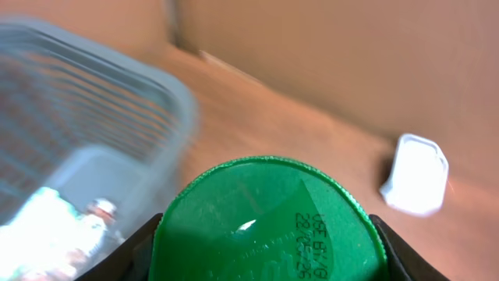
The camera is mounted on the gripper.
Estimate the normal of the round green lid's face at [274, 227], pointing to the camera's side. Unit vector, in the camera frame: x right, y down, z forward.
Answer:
x=-0.06, y=-0.40, z=-0.91
